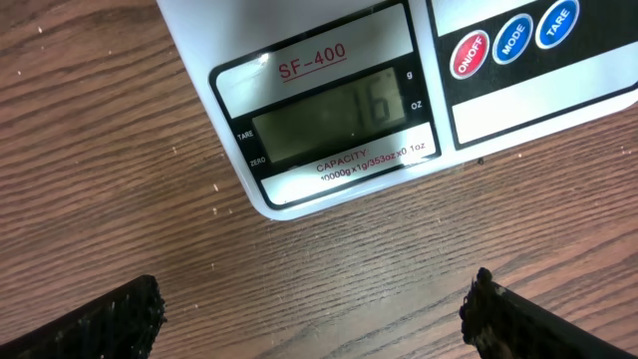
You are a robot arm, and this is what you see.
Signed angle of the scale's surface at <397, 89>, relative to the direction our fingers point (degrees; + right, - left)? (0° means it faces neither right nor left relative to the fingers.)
2

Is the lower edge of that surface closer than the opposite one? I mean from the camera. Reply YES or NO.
NO

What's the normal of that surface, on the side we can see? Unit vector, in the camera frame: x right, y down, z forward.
(0.03, 0.39, -0.92)

